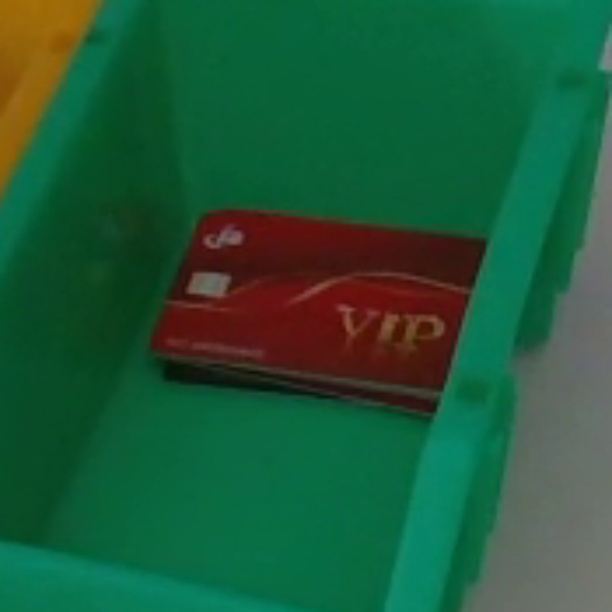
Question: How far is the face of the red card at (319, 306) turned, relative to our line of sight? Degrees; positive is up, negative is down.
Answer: 39

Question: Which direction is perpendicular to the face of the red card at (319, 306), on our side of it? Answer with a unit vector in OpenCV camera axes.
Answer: (-0.10, -0.62, -0.78)

